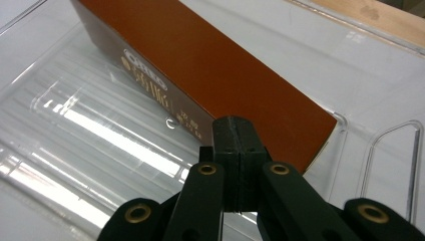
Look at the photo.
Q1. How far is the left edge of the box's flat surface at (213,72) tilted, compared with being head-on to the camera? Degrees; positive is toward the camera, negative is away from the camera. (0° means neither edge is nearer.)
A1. 5

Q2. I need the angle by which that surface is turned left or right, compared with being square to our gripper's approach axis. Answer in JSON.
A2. {"direction": "right", "degrees": 4}

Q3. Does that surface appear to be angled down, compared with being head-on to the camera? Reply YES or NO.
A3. NO

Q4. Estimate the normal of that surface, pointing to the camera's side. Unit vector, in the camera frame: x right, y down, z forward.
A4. x=0.07, y=-0.36, z=-0.93

